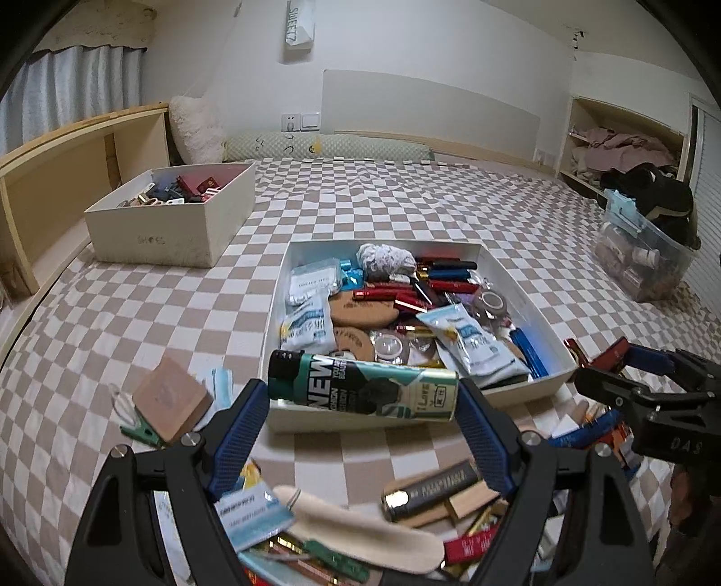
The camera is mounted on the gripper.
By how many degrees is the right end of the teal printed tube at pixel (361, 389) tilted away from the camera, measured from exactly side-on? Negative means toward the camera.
-3

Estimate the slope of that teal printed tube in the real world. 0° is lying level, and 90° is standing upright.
2°

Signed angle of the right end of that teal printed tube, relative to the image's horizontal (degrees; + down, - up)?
8

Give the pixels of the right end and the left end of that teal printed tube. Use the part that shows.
(456, 399) and (267, 373)

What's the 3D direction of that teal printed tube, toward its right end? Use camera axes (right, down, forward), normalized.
(0.99, 0.11, -0.10)

